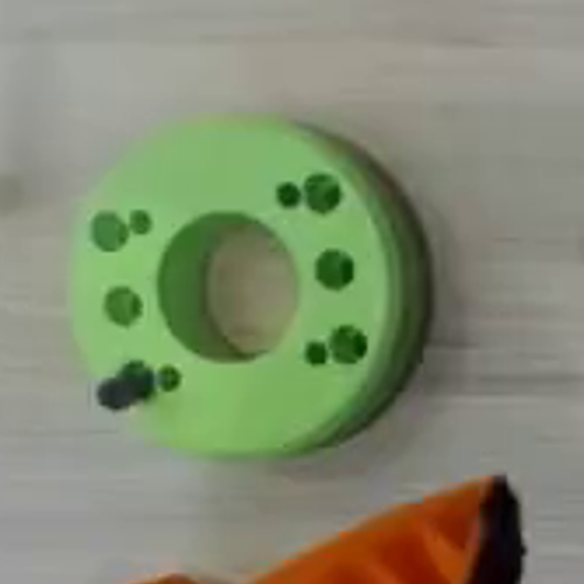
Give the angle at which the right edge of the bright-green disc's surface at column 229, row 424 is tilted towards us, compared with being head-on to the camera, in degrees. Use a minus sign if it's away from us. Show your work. Normal (right, down, forward): (-0.45, -0.05, -0.89)
Result: 29
